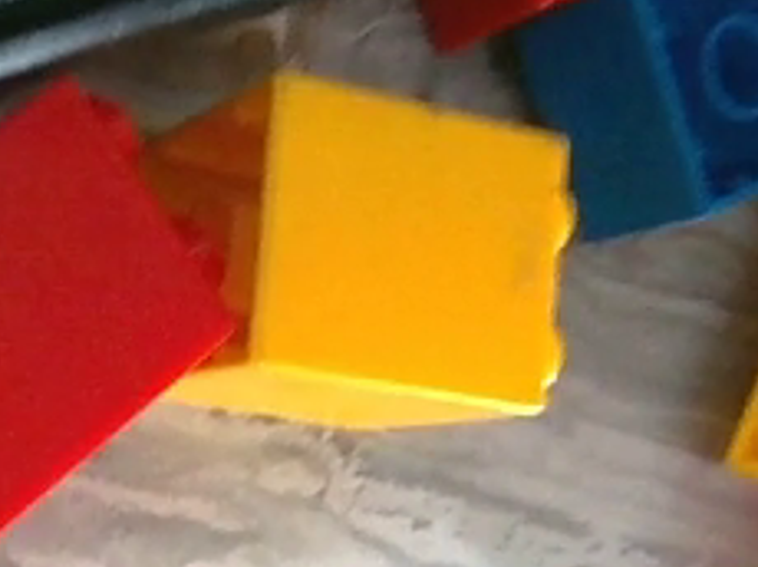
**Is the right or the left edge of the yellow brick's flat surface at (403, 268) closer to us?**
Left

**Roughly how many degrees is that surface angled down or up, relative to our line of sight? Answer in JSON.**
{"direction": "up", "degrees": 12}

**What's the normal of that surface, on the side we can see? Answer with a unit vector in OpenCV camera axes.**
(0.61, -0.16, -0.78)

